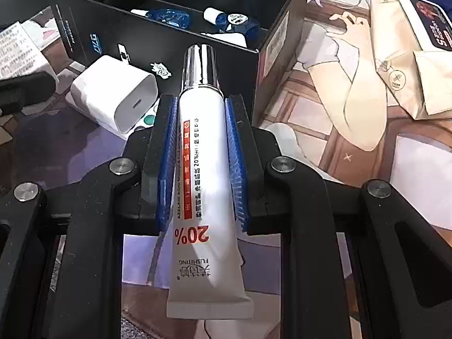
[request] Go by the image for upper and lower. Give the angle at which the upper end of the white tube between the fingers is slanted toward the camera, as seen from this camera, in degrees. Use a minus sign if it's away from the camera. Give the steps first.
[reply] Ends: upper x=200, y=45; lower x=206, y=321
Axis, lower to upper (right, down, forward): x=-0.06, y=-0.92, z=0.40
Result: -25
